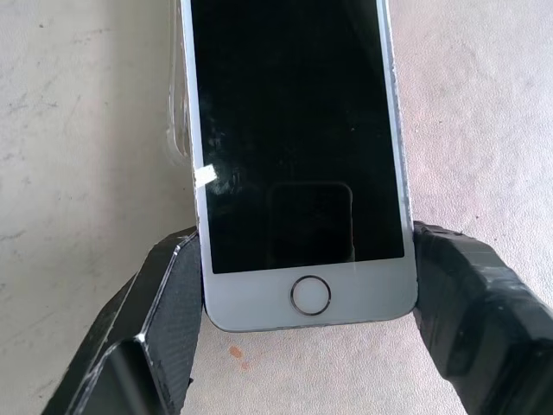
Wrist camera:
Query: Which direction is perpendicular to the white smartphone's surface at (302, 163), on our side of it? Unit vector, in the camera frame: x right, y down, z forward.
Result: x=-0.01, y=-0.05, z=-1.00
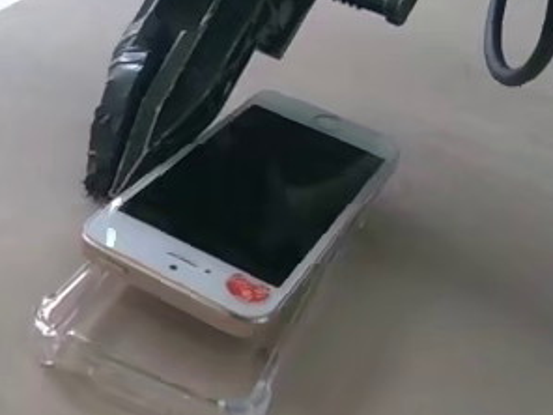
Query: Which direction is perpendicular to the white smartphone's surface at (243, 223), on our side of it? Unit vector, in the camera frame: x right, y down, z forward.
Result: x=0.25, y=-0.81, z=-0.54
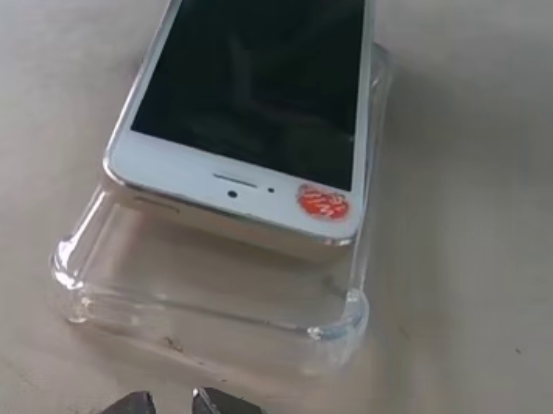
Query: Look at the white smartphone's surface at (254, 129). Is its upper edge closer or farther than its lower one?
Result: Farther.
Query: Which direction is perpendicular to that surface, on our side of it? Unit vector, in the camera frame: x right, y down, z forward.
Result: x=0.26, y=-0.71, z=-0.66
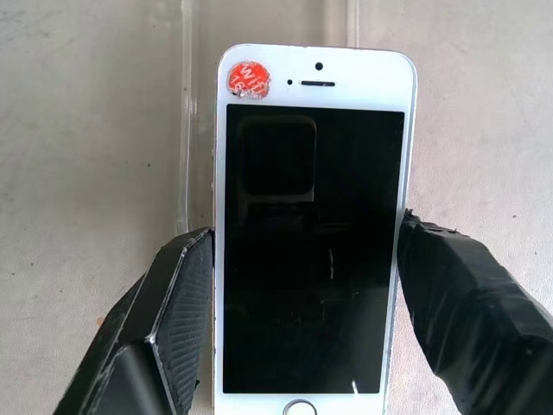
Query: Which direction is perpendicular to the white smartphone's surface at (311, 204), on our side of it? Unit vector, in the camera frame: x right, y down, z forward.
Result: x=0.03, y=0.06, z=-1.00
